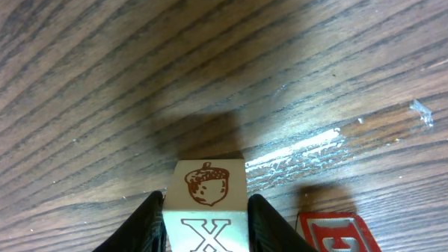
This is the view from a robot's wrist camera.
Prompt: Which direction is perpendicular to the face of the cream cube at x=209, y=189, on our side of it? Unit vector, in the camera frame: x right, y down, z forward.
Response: x=-0.07, y=-0.84, z=-0.54

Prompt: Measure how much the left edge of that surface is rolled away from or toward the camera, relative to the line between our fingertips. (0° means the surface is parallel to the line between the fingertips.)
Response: away from the camera by 5 deg

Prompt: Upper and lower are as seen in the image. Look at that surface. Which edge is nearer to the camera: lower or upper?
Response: the lower edge

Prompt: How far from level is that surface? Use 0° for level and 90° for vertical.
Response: 87 deg

